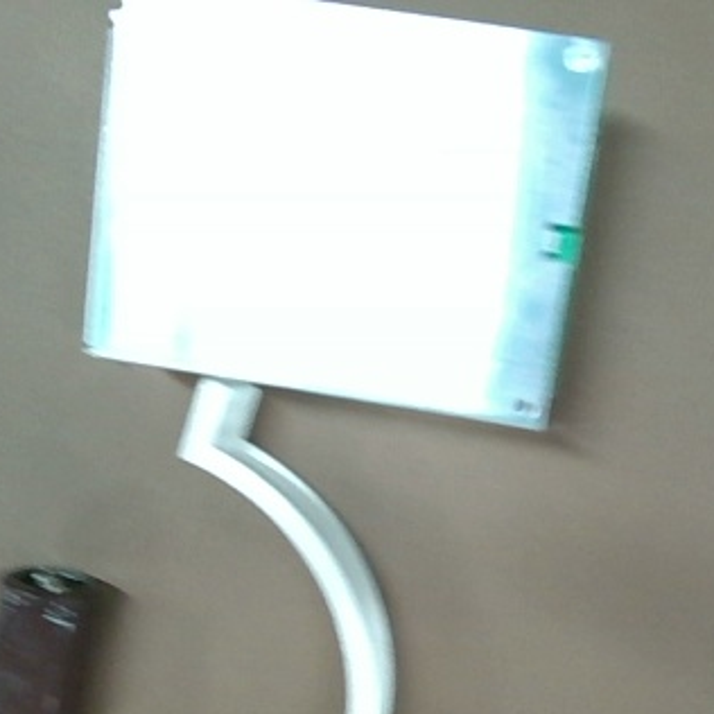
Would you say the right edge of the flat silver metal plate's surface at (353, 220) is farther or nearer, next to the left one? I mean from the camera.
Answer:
nearer
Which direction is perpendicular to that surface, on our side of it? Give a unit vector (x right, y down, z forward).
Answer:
[-0.26, -0.05, -0.96]
